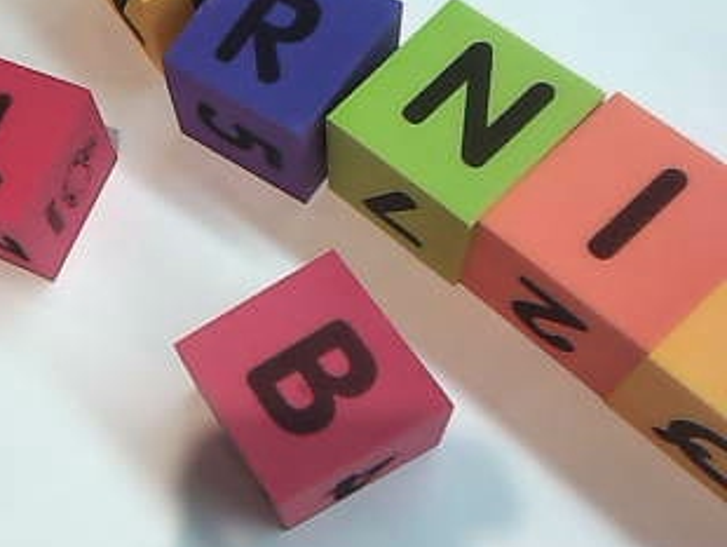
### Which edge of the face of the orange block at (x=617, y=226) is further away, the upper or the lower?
upper

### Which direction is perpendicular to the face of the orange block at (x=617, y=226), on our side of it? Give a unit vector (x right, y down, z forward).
(0.02, -0.32, -0.95)

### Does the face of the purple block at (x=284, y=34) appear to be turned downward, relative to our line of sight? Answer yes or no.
no

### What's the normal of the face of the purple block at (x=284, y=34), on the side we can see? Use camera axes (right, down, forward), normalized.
(0.02, -0.31, -0.95)

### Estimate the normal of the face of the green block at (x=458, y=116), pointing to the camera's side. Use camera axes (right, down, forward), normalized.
(0.02, -0.32, -0.95)

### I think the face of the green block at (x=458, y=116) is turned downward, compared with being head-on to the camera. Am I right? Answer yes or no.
no

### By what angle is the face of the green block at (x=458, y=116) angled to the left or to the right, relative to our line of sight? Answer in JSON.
{"direction": "right", "degrees": 5}

